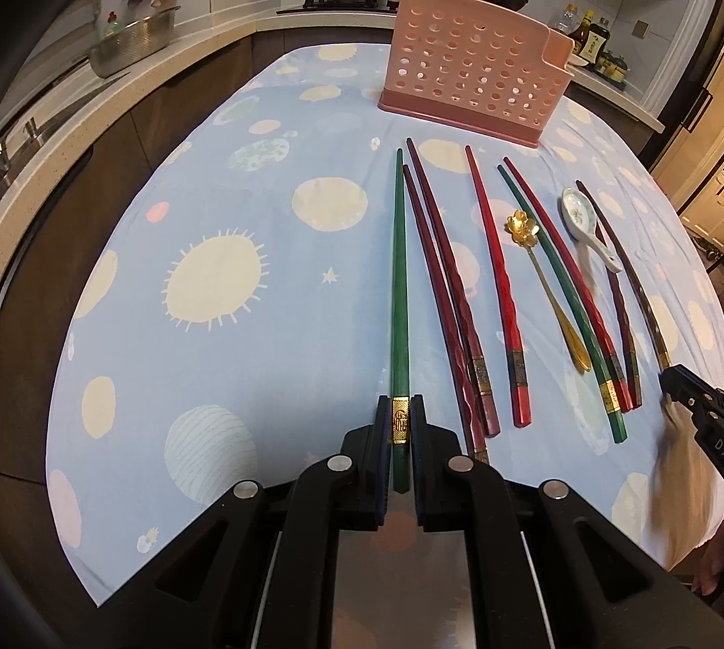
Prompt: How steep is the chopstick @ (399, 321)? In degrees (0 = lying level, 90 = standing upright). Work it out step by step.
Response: Ends: lower (400, 493); upper (399, 149)
Axis, upper to lower (right, down, forward): (-0.05, 0.88, -0.48)
Up: (0.05, -0.44, -0.90)
Result: 2°

